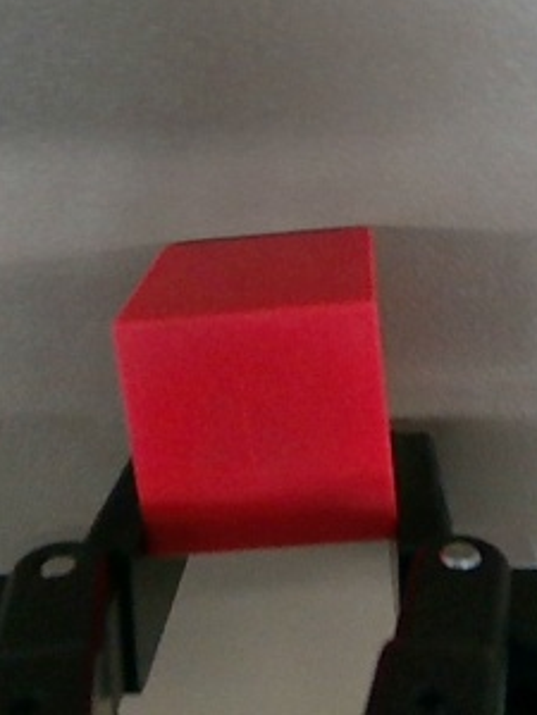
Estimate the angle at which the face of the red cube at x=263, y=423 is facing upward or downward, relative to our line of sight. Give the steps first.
Normal (right, down, forward): x=-0.11, y=0.37, z=-0.92
Result: down by 26 degrees
